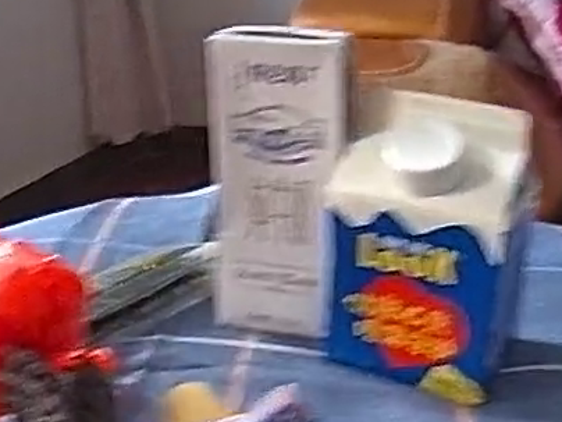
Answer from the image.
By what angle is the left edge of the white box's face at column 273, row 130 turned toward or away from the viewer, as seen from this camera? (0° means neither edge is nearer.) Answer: 13° away
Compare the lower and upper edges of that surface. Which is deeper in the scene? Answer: lower
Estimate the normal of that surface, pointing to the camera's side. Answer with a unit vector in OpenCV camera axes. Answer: [-0.21, 0.30, -0.93]
